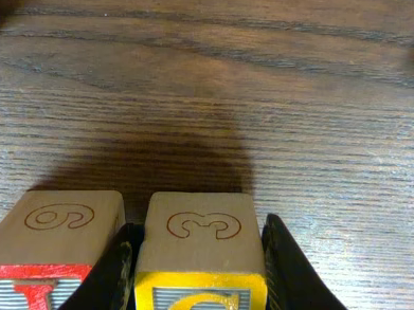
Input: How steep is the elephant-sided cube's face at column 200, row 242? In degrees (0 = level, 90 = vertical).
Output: 86 degrees
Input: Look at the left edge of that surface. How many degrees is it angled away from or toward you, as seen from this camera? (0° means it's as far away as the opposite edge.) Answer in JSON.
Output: {"direction": "none", "degrees": 0}
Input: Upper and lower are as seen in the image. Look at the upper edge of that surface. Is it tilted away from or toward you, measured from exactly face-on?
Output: away
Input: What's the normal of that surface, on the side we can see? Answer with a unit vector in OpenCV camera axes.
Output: x=0.01, y=-0.87, z=-0.50
